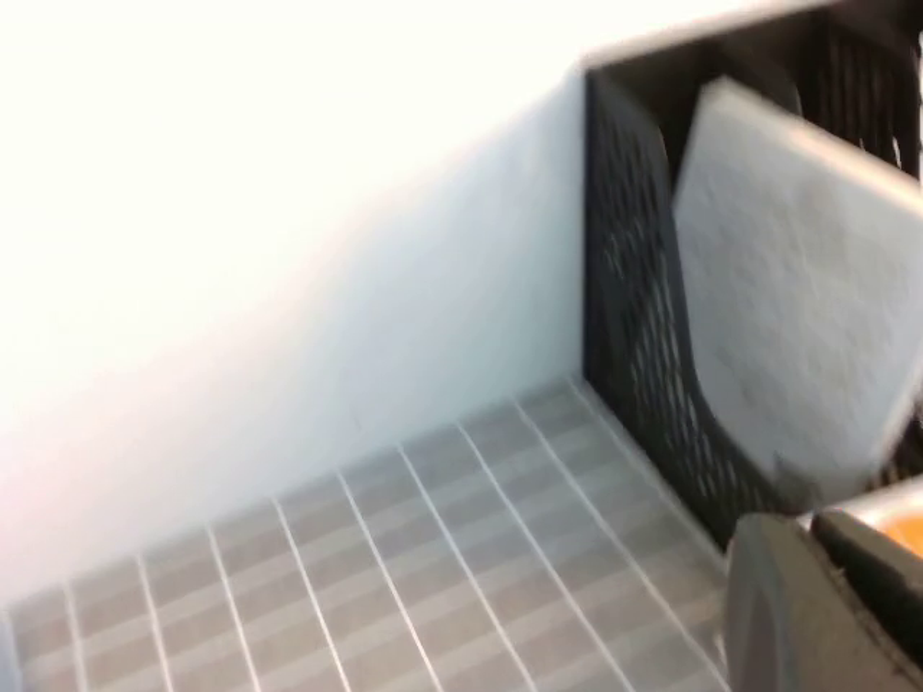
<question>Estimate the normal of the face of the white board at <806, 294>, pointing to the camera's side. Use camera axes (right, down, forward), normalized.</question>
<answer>[-0.91, 0.27, -0.33]</answer>
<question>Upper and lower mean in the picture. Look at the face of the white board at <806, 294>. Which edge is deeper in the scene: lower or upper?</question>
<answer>Lower.</answer>
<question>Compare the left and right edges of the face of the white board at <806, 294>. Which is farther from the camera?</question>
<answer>Left.</answer>
